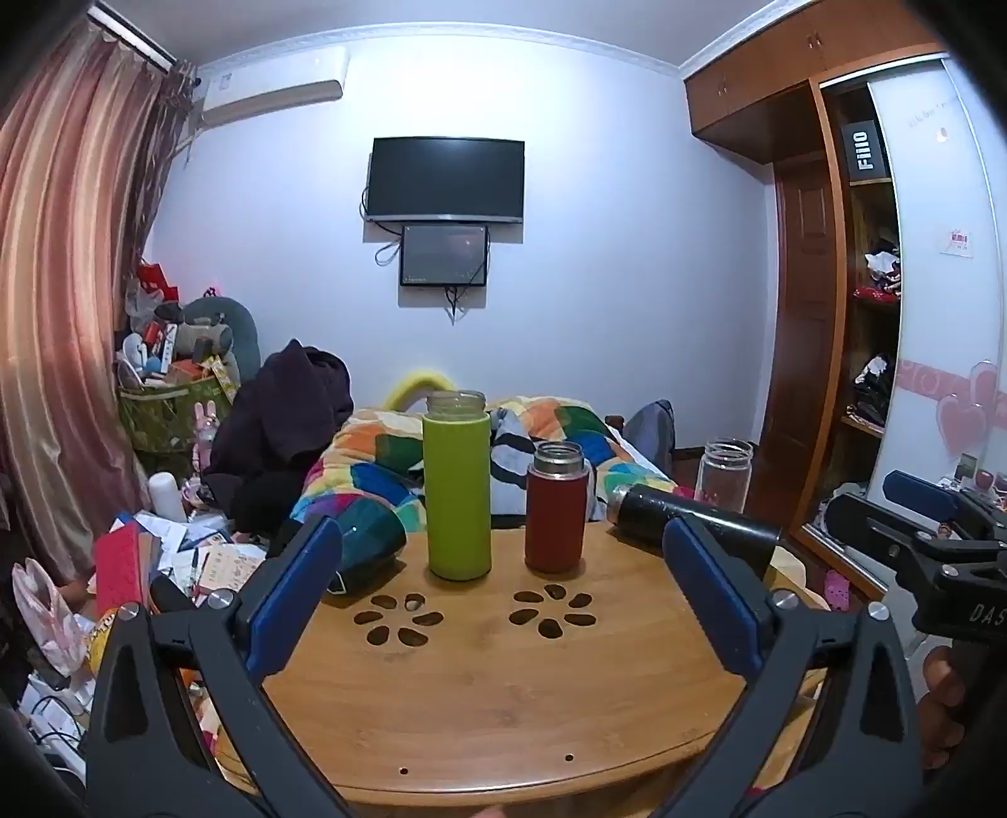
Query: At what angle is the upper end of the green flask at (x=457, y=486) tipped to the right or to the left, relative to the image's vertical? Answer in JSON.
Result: {"direction": "left", "degrees": 1}
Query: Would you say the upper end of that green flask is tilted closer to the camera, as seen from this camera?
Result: Yes.
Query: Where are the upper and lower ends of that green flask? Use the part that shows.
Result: (x=456, y=391) and (x=459, y=581)
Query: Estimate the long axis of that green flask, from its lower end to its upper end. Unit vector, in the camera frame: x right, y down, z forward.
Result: (0.03, -0.98, -0.19)
